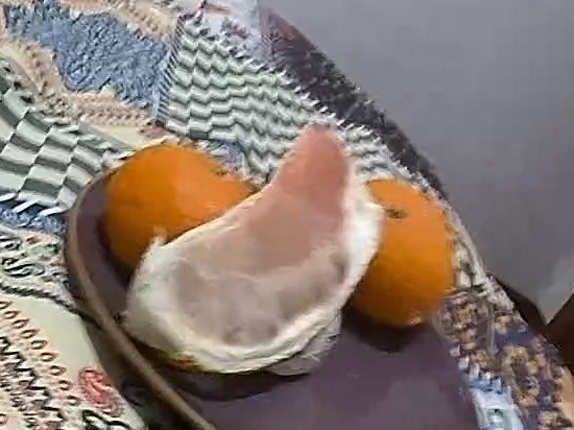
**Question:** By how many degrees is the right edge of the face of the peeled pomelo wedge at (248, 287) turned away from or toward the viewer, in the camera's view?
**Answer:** Away by 37 deg.

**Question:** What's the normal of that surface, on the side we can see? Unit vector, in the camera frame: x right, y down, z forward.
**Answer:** (0.64, -0.15, -0.75)

